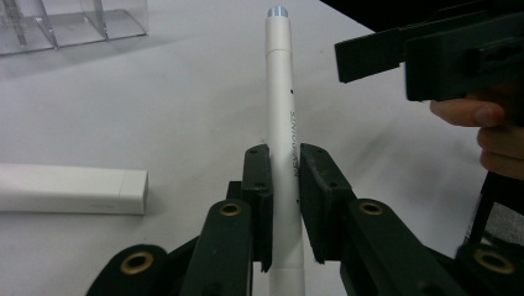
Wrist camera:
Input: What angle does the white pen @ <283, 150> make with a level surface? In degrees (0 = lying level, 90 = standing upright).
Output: 24 deg
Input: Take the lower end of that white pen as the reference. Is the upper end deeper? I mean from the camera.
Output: yes
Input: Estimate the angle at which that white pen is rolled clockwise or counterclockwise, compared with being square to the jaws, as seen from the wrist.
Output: CCW by 2 deg
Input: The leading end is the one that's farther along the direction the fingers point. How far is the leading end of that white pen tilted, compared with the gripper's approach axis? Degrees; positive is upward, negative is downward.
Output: 56
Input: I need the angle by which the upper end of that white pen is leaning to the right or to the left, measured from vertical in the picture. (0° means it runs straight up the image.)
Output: left by 3 deg
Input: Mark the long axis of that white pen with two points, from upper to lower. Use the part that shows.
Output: <275, 6> and <291, 295>
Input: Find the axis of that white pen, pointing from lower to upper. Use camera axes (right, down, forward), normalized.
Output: x=-0.03, y=-0.96, z=0.29
